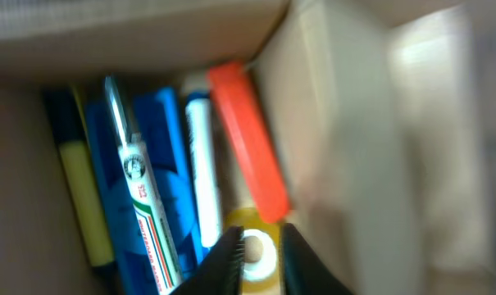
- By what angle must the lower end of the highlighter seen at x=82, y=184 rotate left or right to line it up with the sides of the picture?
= turn it left by 15 degrees
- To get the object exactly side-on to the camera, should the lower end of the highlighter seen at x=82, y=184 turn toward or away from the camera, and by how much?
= turn it toward the camera by 4 degrees
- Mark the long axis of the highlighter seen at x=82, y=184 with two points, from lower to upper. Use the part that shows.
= x=107, y=277 and x=58, y=88
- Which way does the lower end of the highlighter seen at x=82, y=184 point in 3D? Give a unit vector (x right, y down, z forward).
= x=0.21, y=0.98, z=0.07
